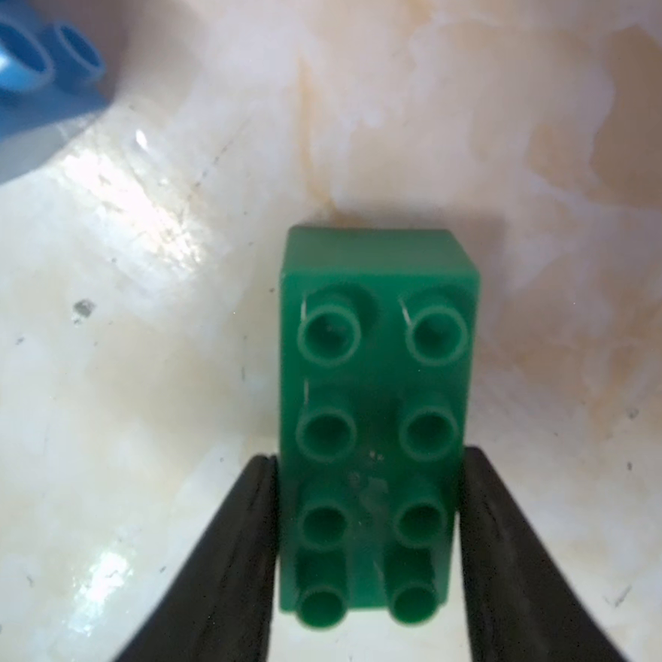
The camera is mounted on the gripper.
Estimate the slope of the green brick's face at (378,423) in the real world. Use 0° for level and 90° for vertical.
3 deg
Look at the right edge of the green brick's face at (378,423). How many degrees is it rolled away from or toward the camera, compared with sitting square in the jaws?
away from the camera by 4 deg
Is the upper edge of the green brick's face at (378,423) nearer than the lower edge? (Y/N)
Y
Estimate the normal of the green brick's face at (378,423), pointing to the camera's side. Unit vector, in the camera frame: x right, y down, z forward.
x=-0.01, y=0.42, z=-0.91
